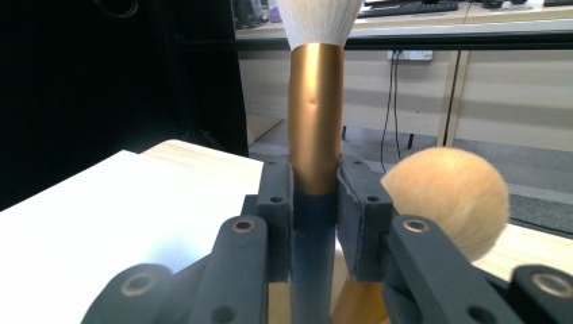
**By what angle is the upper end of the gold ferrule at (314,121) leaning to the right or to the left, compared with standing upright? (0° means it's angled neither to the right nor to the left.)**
to the right by 8 deg

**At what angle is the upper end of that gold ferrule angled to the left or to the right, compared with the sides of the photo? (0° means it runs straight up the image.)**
to the right by 3 deg

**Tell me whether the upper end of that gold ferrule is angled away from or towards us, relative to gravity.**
away from us

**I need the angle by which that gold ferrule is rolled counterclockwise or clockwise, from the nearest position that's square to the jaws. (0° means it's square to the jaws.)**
clockwise by 2 deg

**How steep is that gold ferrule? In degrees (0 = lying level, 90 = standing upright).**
64 deg

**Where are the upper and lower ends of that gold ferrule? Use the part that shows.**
(318,43) and (311,193)

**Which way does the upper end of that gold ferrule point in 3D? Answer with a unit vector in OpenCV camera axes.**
x=0.04, y=-0.99, z=-0.13

